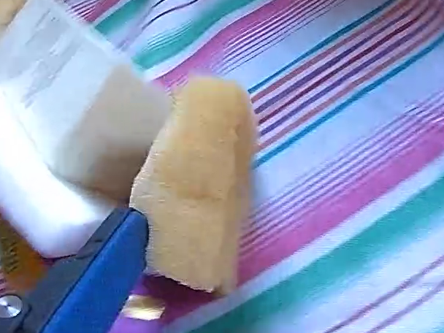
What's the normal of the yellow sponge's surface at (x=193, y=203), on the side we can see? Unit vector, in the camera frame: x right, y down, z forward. [0.21, 0.02, -0.98]
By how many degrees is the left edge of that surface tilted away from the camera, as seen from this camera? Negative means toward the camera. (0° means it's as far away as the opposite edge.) -8
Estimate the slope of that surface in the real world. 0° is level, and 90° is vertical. 43 deg.
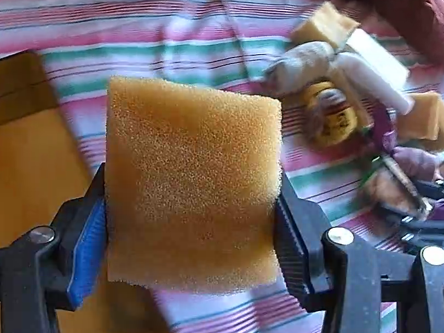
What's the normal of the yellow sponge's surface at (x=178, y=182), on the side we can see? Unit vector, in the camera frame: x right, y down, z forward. [0.05, 0.13, -0.99]
